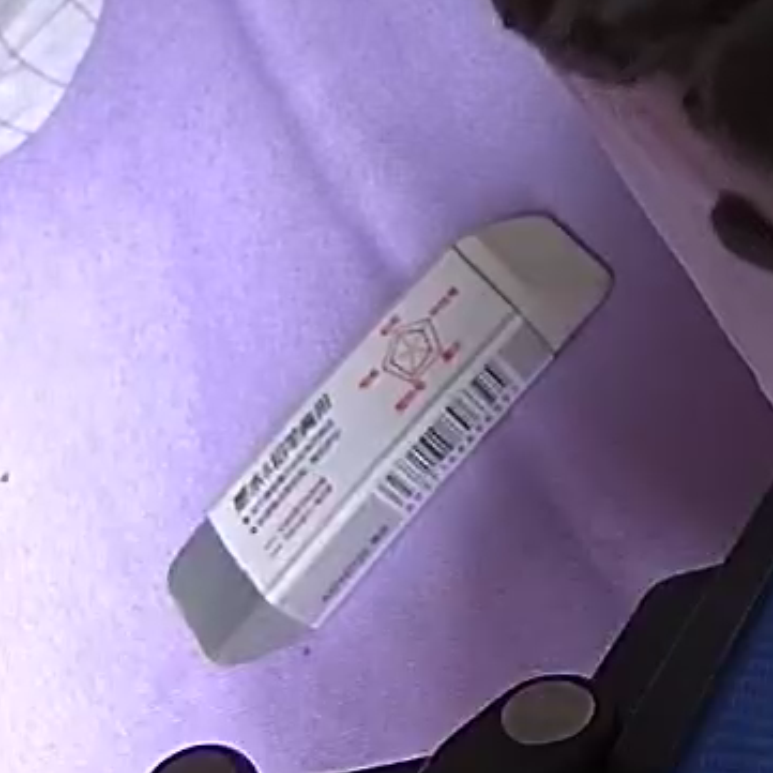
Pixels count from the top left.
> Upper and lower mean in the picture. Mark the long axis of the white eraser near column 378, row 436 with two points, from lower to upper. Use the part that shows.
column 198, row 649 and column 573, row 228
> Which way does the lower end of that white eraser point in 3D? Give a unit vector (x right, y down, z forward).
x=-0.70, y=0.71, z=-0.01
